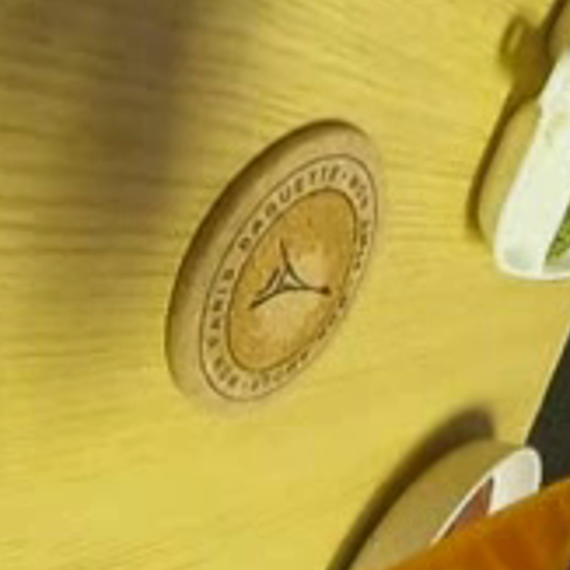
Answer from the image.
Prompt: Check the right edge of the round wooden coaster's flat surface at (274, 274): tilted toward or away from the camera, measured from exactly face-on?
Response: Away from the camera.

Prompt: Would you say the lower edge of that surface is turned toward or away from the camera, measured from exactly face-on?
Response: Away from the camera.

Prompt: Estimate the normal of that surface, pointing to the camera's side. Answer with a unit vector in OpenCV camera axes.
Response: x=0.78, y=0.37, z=-0.50

